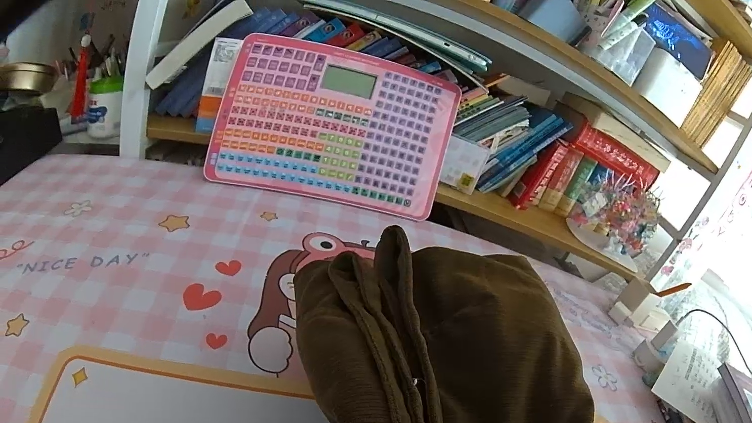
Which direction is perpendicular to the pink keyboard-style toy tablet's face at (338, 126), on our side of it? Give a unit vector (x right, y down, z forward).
x=0.22, y=0.03, z=-0.97
